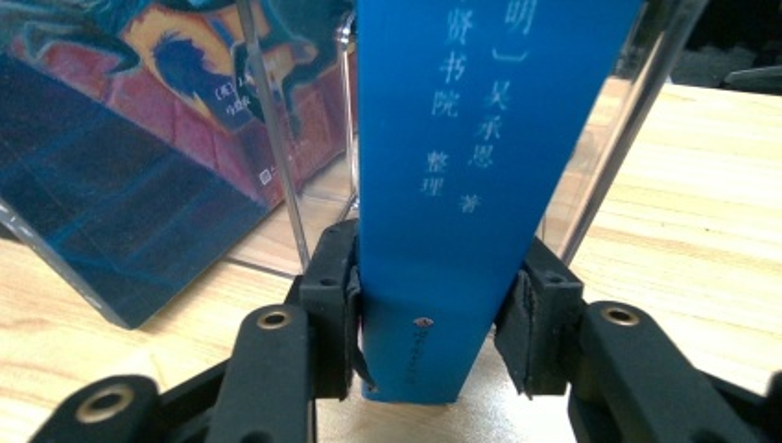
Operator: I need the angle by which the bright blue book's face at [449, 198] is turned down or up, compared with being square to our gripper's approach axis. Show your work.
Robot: Normal (right, down, forward): (-0.04, 0.67, -0.74)
Fingers: (-0.01, -0.31, 0.95)
Result: Down by 24°.
